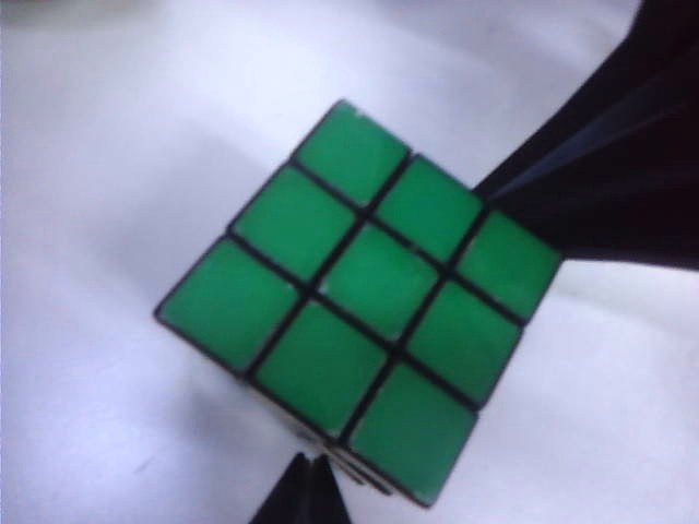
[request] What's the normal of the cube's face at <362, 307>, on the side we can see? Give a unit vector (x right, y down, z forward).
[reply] x=0.19, y=-0.31, z=-0.93
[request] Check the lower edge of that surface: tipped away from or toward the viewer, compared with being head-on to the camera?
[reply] toward the viewer
